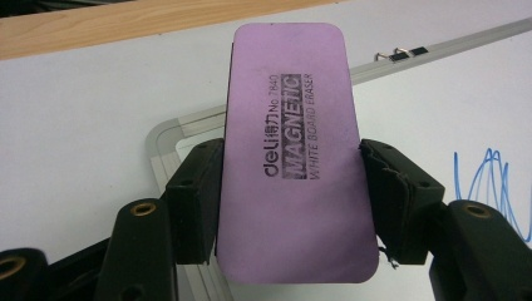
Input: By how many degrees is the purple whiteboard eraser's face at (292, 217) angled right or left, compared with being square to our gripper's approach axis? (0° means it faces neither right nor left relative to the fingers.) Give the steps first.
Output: Normal (right, down, forward): x=-0.05, y=-0.38, z=-0.92
Fingers: x=0.00, y=-0.30, z=0.95
Result: 3° left
